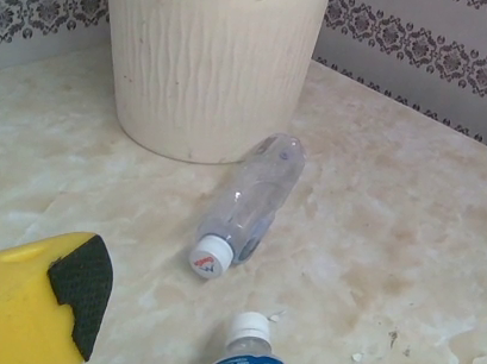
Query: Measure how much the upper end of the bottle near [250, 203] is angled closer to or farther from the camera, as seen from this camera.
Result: farther from the camera by 43 degrees
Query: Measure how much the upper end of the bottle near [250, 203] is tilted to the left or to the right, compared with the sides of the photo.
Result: to the right by 34 degrees
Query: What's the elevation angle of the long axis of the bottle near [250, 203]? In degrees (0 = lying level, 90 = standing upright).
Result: 3 degrees
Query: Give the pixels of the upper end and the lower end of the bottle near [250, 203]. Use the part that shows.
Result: [295, 137] and [200, 275]
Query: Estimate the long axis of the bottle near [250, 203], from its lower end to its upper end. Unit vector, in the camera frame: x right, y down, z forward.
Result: (0.43, -0.59, 0.68)
